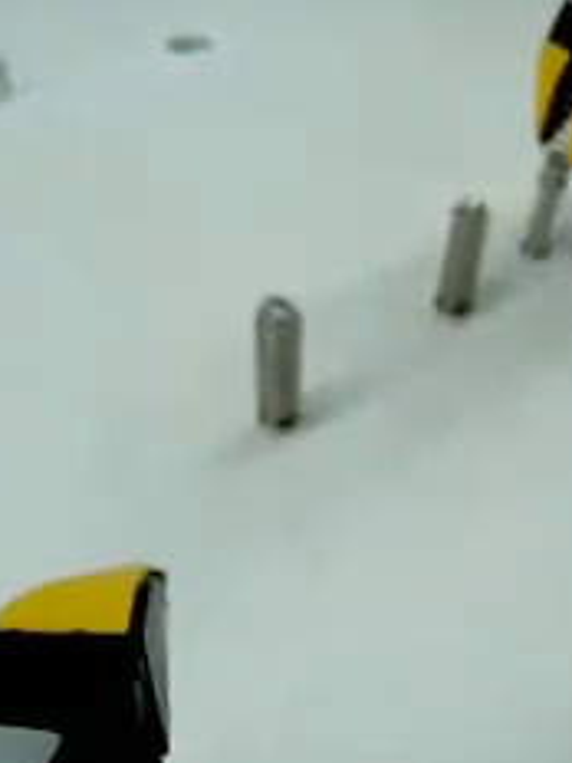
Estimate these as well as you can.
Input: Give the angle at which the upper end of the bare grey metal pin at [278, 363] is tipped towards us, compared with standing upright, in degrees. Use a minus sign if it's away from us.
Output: -2
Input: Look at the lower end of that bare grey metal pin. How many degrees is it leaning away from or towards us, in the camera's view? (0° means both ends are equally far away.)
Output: Away from us by 46 degrees.
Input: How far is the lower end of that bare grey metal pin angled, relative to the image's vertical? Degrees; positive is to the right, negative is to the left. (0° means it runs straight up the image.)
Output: 0
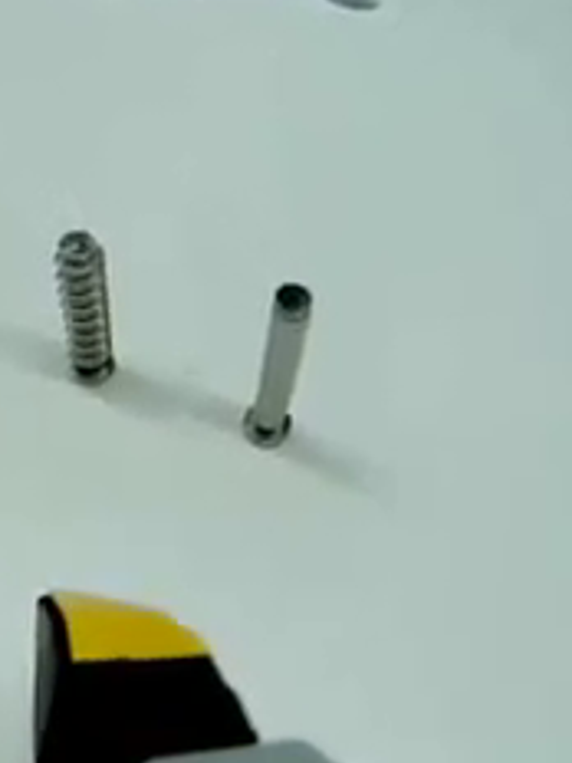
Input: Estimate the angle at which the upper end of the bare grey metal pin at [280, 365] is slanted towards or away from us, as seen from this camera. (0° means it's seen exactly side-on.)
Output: Towards us by 51 degrees.
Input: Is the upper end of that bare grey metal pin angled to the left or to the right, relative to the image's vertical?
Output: To the right.
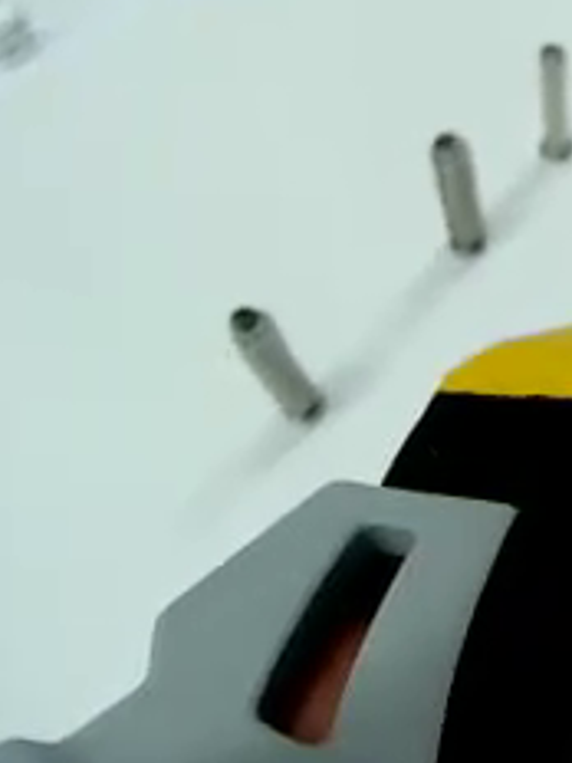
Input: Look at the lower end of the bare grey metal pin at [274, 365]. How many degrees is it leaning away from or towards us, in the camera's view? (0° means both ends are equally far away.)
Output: Away from us by 53 degrees.
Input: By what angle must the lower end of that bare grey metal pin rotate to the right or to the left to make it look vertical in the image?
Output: Turn it to the left by 35 degrees.
